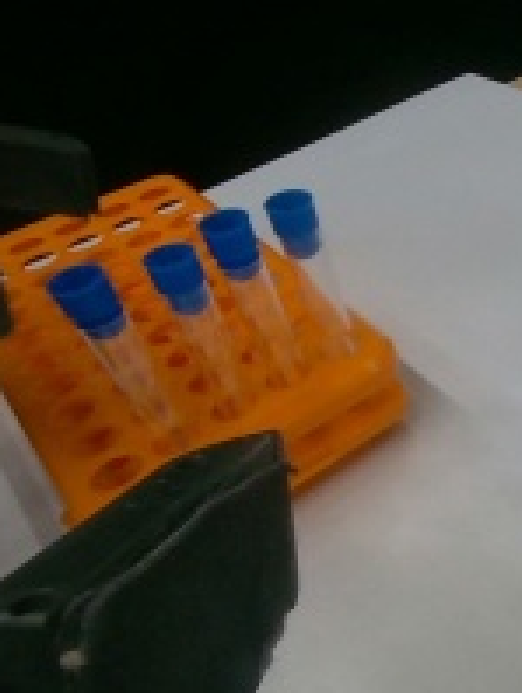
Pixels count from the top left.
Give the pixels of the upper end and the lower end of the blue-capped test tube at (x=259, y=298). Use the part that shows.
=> (x=216, y=211) and (x=299, y=380)
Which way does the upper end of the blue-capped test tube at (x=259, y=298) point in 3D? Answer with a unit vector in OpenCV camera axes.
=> x=-0.33, y=-0.70, z=-0.63
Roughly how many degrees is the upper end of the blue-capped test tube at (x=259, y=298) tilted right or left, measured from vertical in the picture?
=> left by 26°
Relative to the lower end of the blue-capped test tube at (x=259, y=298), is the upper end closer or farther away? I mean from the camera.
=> closer
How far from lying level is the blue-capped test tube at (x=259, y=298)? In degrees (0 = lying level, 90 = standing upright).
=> 84°
